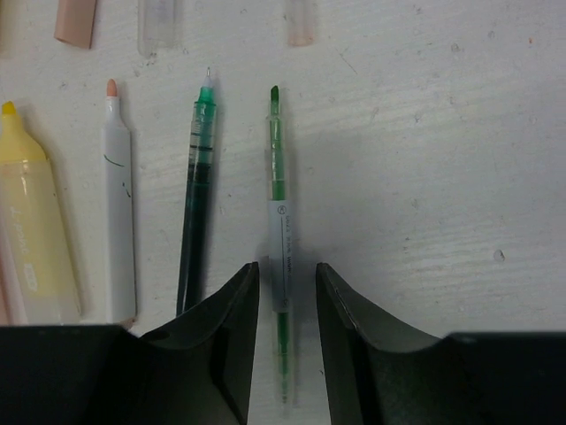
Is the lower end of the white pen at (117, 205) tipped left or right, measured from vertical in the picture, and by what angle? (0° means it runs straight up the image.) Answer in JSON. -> {"direction": "right", "degrees": 2}
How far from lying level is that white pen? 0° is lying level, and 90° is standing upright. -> 0°.
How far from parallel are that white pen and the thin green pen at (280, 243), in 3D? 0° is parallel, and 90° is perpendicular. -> 4°.
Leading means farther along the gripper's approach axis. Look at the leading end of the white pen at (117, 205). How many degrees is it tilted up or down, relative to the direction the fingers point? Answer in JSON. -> {"direction": "up", "degrees": 50}
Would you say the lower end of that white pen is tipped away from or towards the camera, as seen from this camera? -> Away.
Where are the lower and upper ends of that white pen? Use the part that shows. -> (122, 328) and (114, 80)
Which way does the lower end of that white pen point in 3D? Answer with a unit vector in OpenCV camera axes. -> (-0.04, 0.99, 0.15)
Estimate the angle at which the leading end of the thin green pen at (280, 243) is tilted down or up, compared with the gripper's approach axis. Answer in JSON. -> {"direction": "up", "degrees": 48}
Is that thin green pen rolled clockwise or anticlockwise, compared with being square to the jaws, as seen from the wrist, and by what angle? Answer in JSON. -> {"direction": "anticlockwise", "degrees": 2}
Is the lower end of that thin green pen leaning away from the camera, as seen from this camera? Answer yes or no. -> Yes.
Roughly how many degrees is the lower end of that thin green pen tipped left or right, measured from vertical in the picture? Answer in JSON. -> {"direction": "right", "degrees": 2}
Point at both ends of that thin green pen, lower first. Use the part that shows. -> (285, 411) and (275, 86)
